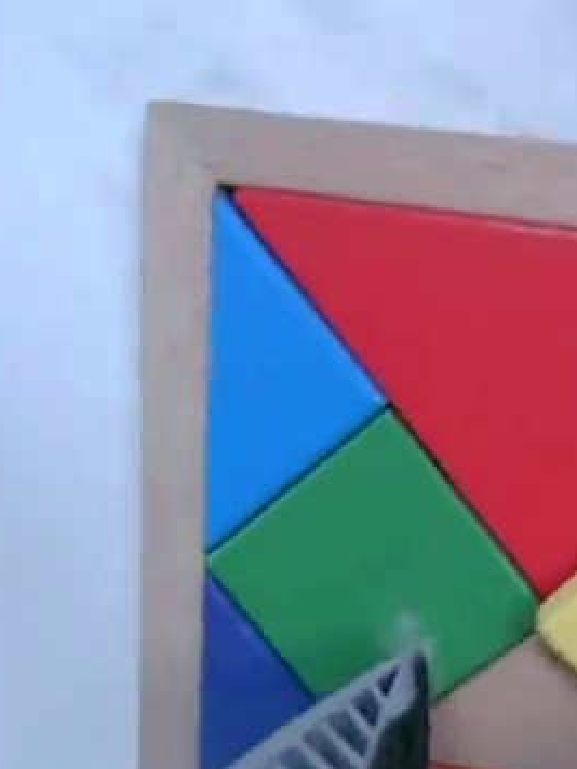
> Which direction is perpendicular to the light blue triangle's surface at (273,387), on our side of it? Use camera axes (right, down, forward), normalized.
(-0.38, 0.08, -0.92)
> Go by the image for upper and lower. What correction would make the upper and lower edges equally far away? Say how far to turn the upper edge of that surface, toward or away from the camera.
turn it away from the camera by 5°
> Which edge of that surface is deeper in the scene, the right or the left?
left
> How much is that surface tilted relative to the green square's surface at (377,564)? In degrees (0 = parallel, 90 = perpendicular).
3°
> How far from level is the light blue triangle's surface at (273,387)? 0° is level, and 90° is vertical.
2°
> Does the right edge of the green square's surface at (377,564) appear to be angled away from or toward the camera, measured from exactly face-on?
toward
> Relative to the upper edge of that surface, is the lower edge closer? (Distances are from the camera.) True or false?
false
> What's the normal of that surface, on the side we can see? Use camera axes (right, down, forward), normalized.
(-0.33, 0.10, -0.94)
